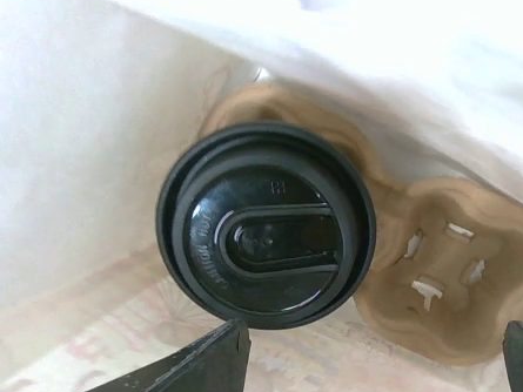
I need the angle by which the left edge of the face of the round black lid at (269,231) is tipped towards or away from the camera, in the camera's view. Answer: Away by 7 degrees.
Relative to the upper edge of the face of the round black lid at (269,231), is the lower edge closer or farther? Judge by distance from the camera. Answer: Farther.
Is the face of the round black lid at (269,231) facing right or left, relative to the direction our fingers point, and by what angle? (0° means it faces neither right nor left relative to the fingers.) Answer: Right by 7 degrees.
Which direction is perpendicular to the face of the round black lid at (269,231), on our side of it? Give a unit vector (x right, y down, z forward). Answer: (-0.14, 0.20, -0.97)
